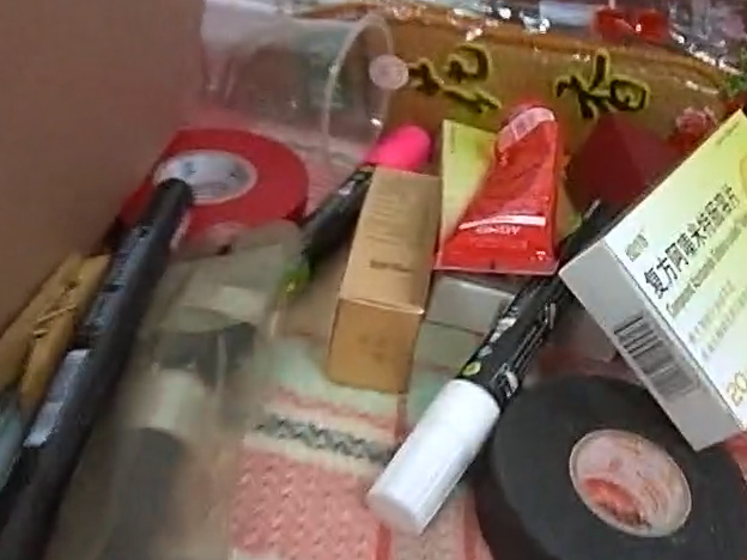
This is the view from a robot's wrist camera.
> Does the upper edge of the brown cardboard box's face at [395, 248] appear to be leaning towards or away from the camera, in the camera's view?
Away
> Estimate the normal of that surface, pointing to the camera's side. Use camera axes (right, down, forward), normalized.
x=0.15, y=-0.80, z=-0.58
